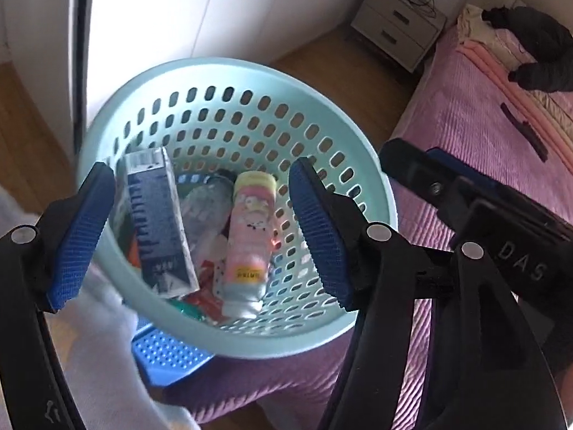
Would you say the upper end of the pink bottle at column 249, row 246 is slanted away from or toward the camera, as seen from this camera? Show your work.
Ends: upper column 254, row 171; lower column 242, row 319
Axis, lower to upper (right, down, forward): (0.00, -0.95, 0.30)
Result: away from the camera

